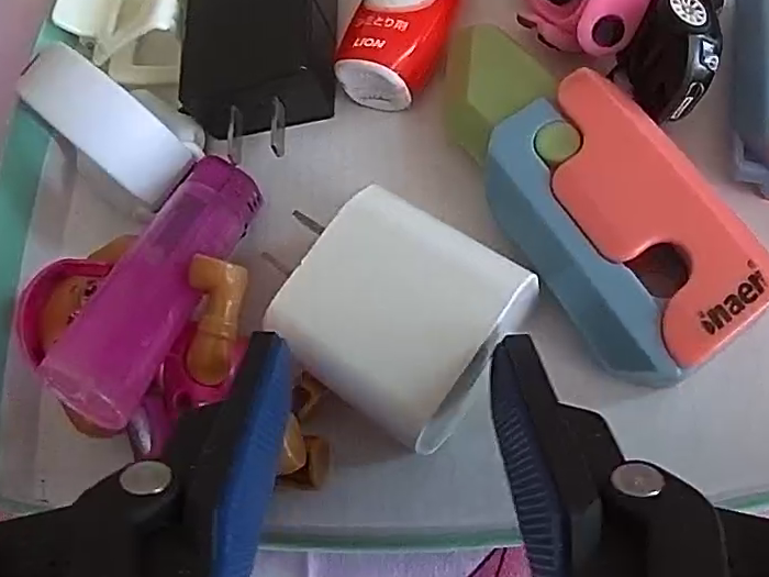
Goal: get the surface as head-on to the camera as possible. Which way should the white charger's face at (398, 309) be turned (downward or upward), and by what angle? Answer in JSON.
{"turn": "down", "degrees": 16}
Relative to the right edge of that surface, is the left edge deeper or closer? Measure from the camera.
Deeper.
